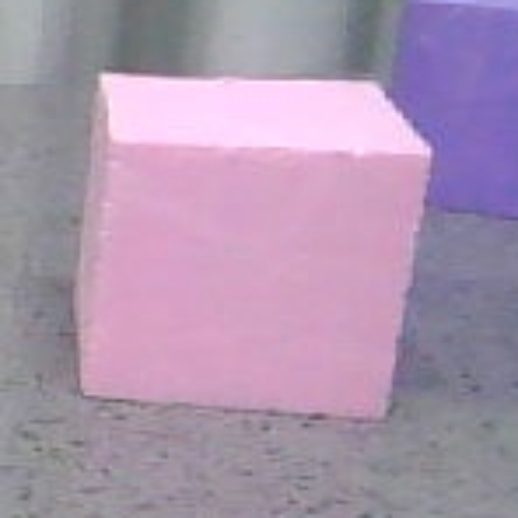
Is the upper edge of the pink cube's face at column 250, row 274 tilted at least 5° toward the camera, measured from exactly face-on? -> yes
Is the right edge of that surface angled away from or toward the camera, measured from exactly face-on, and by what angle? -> 5° away
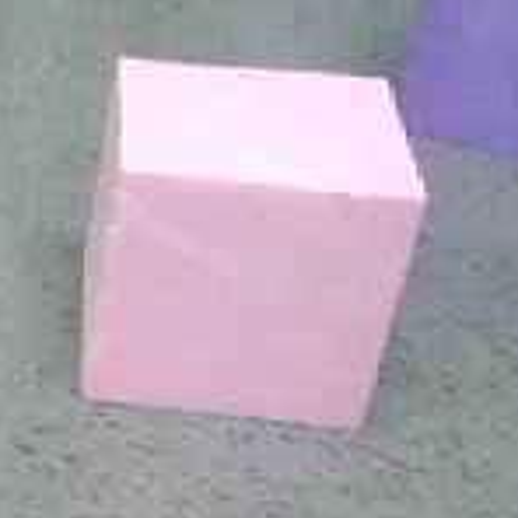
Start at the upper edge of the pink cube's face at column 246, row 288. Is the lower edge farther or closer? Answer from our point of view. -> farther
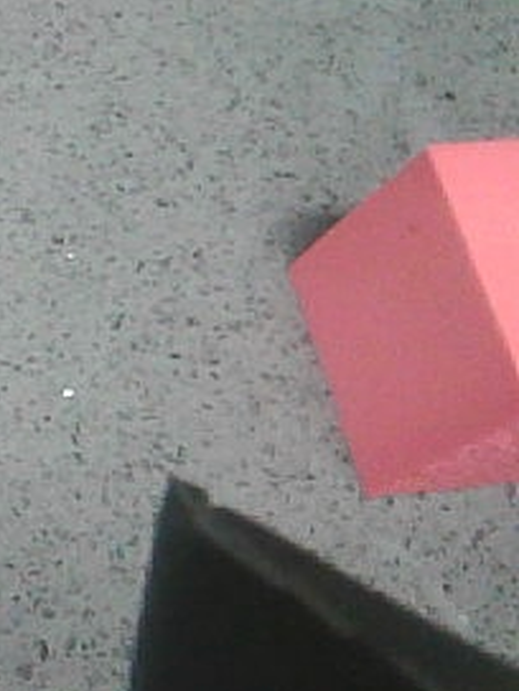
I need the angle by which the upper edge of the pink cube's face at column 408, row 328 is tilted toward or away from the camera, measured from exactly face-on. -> 7° toward
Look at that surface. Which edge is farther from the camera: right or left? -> left
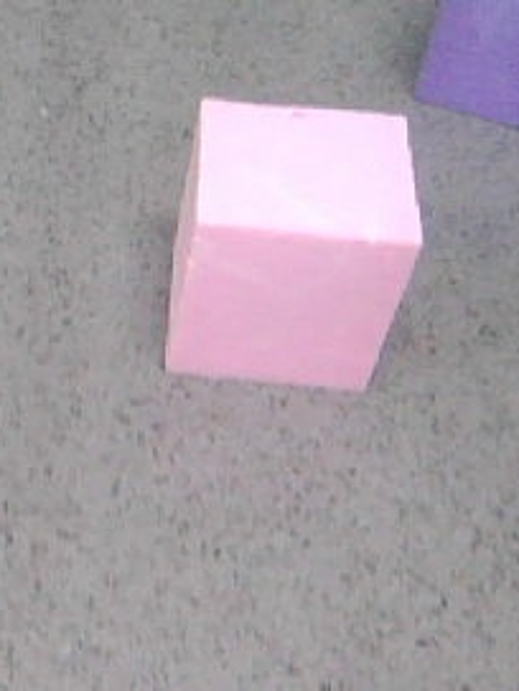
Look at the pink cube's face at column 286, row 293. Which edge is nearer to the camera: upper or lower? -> upper
